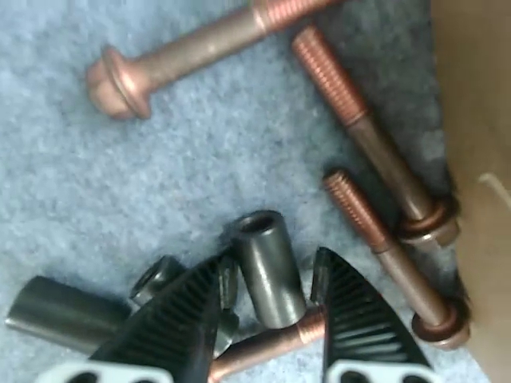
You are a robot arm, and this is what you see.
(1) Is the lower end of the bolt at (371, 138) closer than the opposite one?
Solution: no
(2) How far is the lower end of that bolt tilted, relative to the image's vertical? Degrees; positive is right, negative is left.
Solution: 35
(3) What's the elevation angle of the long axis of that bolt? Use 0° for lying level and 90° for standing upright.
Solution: 2°
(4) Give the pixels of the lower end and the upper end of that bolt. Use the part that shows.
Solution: (446, 245) and (299, 33)
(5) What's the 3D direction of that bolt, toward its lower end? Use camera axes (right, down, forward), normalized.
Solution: (0.62, 0.75, 0.24)
